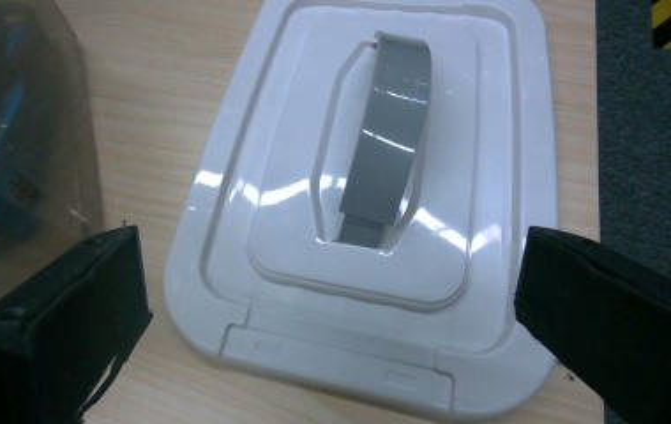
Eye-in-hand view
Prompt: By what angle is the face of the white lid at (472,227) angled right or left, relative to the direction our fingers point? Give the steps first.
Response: Normal (right, down, forward): (0.03, -0.44, -0.90)
Fingers: (-0.10, -0.31, 0.95)
Result: 5° left

